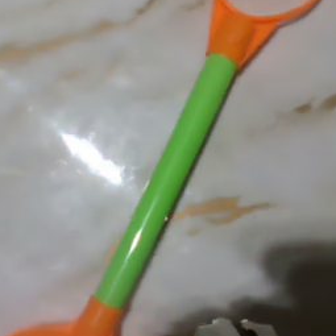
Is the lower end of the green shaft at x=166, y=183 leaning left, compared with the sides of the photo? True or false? True.
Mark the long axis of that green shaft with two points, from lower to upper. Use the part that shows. x=107, y=305 and x=226, y=57
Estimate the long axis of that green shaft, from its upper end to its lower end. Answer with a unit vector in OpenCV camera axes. (-0.43, 0.90, -0.02)
